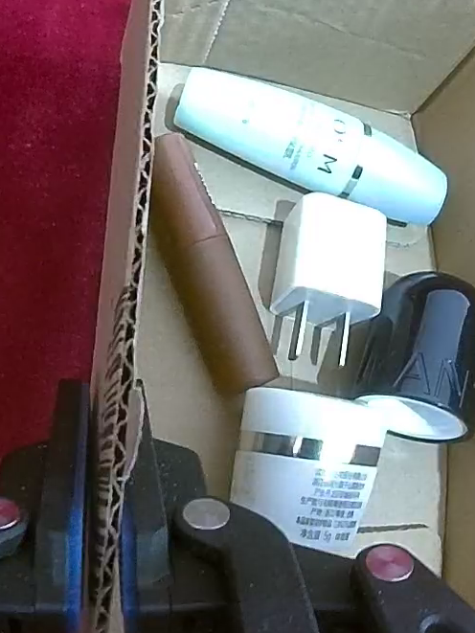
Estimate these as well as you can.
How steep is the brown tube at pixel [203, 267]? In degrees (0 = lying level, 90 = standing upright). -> 8°
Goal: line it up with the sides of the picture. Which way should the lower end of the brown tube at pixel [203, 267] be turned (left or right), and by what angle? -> Turn it left by 19°
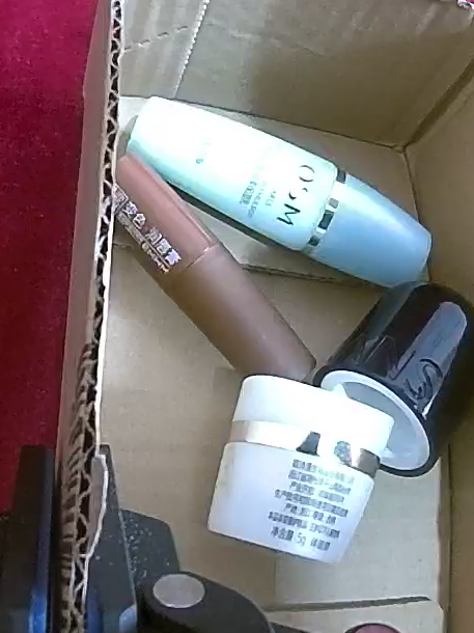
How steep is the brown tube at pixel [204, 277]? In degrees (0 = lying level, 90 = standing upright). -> 7°
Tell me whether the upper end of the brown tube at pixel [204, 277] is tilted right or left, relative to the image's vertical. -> Left
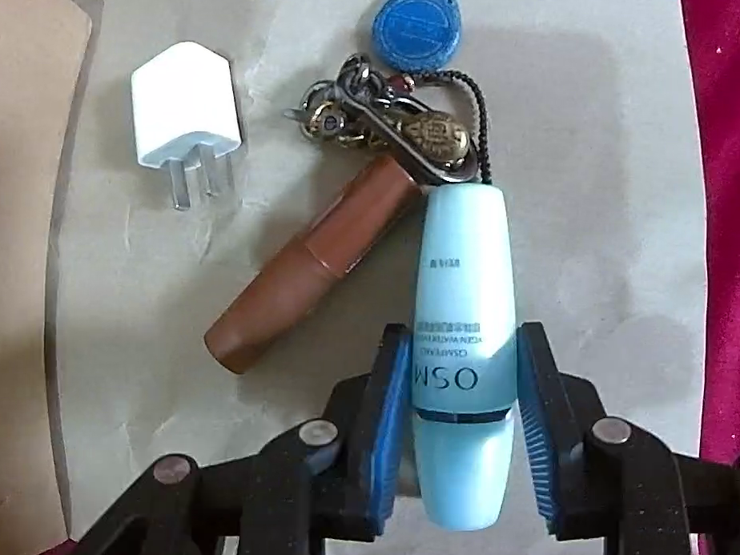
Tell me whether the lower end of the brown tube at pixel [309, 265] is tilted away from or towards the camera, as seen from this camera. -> Away
